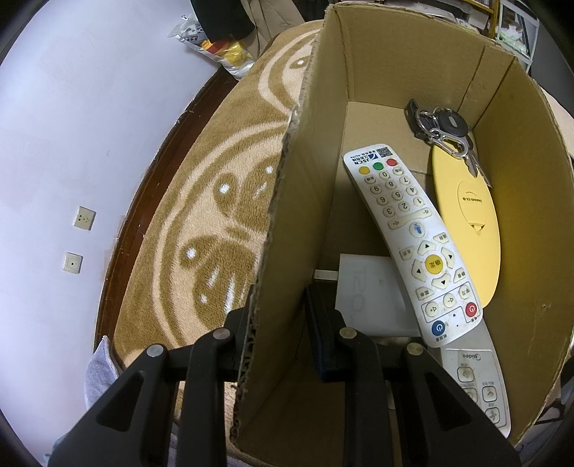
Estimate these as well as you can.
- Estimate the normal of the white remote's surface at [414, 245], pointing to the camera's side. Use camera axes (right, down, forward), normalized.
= x=-0.32, y=-0.42, z=-0.85
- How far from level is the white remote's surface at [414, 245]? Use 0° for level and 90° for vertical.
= 11°
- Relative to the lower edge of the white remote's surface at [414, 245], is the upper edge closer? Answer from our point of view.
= No
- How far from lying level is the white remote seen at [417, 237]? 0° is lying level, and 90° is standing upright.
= 10°
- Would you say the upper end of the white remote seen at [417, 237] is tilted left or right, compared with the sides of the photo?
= Left
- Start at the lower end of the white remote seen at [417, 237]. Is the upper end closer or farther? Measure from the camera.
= Farther
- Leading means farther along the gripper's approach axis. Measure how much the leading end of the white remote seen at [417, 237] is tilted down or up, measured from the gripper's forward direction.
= Up by 44°
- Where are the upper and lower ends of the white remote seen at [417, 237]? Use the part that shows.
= [359, 144] and [456, 339]
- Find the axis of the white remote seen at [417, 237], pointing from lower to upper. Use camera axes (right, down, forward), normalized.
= x=-0.23, y=-0.84, z=0.50
